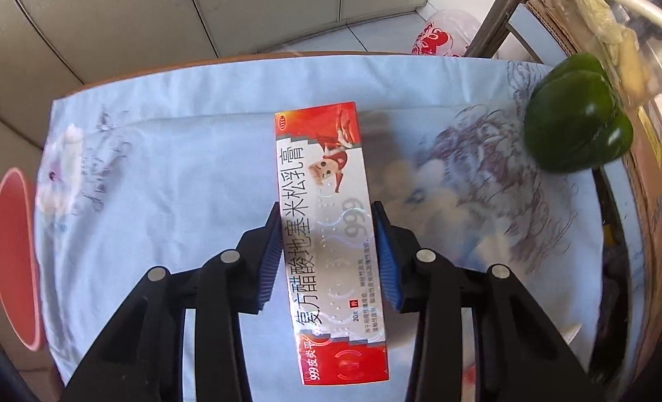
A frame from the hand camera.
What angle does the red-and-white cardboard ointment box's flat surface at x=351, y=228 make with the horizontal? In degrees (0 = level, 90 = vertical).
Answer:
8 degrees
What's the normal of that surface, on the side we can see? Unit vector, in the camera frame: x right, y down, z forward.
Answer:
x=-0.07, y=-0.17, z=-0.98
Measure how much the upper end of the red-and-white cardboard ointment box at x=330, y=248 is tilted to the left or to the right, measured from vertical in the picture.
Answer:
6 degrees left
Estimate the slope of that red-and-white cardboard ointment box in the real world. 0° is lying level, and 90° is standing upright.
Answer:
5 degrees
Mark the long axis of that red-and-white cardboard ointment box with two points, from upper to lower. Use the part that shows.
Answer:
x=315, y=105 and x=347, y=387
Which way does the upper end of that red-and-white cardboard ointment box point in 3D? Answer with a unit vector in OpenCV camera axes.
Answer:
x=-0.11, y=-0.98, z=0.18
